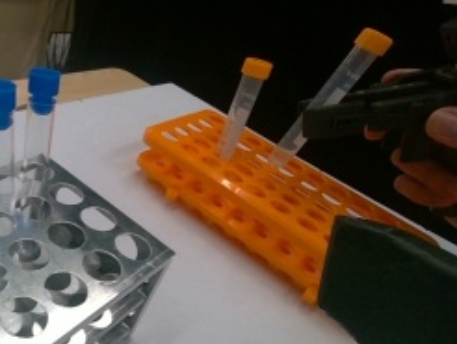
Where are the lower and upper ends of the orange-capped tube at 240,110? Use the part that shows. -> 221,158 and 260,59
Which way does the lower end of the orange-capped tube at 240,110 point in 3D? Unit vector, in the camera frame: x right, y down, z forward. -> [-0.33, 0.88, 0.33]
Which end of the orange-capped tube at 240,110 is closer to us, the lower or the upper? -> upper
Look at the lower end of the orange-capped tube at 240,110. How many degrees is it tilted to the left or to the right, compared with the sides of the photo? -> left by 21 degrees
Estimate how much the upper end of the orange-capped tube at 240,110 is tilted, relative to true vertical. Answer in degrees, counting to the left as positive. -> 7
